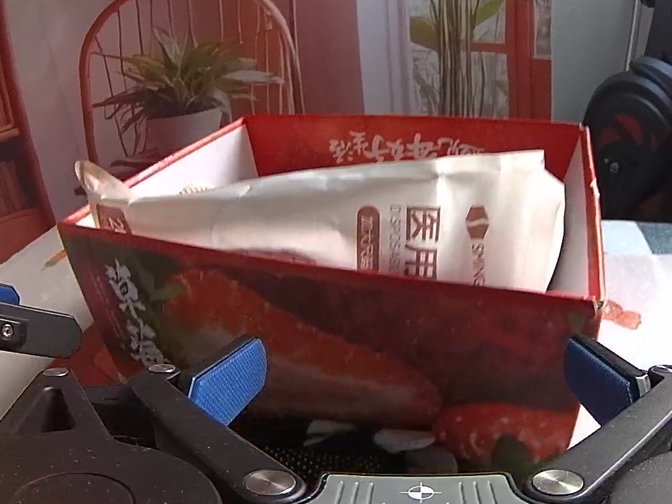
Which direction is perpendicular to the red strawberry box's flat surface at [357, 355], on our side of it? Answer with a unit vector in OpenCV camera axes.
(-0.42, 0.49, -0.76)
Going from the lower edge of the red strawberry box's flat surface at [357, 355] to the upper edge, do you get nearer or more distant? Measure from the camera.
Nearer.
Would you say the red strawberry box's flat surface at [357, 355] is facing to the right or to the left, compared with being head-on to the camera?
To the left.
